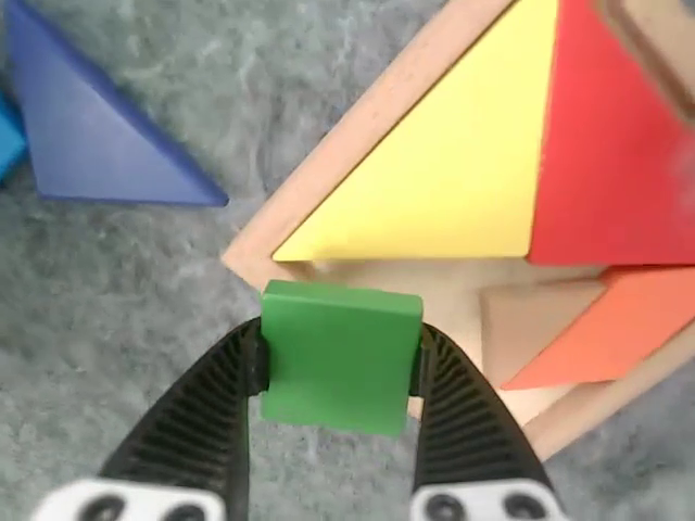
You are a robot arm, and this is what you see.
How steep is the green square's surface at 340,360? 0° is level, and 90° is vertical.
6°

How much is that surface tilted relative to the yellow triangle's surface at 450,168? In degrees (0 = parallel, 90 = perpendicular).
6°

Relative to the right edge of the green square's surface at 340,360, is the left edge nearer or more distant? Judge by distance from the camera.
more distant

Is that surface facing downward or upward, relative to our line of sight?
down

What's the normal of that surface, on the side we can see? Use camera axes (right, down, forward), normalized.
[-0.11, 0.37, -0.92]

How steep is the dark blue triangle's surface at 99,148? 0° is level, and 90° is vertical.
3°

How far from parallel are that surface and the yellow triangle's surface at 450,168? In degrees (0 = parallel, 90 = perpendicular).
2°

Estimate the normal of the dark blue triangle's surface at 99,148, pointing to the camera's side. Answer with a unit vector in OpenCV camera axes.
[0.01, 0.32, -0.95]

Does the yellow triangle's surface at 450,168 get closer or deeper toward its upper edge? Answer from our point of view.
closer

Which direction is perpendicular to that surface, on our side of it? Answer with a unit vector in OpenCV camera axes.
[-0.01, 0.35, -0.94]

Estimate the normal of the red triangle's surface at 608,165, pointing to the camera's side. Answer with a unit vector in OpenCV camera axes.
[-0.02, 0.36, -0.93]

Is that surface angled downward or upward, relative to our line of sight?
down

